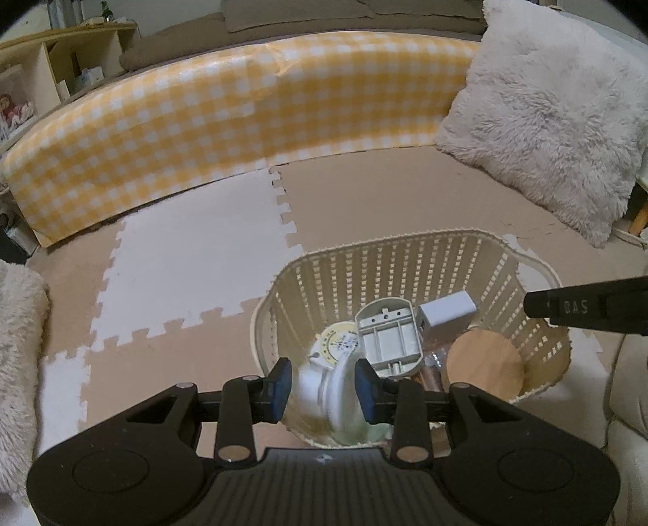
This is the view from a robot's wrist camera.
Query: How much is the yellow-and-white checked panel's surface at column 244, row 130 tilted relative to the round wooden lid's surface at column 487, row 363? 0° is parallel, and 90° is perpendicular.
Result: 81°
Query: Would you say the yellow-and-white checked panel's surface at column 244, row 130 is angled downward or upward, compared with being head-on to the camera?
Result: downward
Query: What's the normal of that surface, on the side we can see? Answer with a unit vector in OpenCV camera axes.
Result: x=0.26, y=0.78, z=-0.57
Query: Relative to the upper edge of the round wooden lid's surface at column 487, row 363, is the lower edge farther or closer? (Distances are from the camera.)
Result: closer
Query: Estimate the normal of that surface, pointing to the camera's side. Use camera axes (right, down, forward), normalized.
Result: x=-0.09, y=-0.69, z=-0.72
